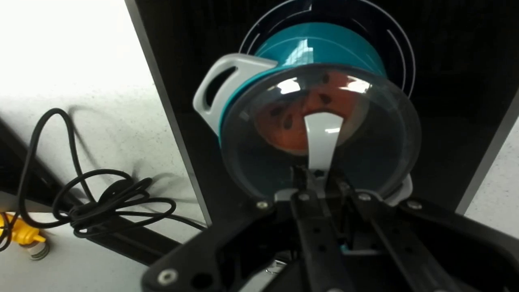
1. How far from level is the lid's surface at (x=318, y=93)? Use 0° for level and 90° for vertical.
11 deg.
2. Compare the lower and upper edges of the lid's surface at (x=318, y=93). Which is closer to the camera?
The upper edge.
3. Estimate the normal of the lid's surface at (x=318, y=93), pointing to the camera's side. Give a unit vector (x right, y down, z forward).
[-0.06, 0.56, -0.83]
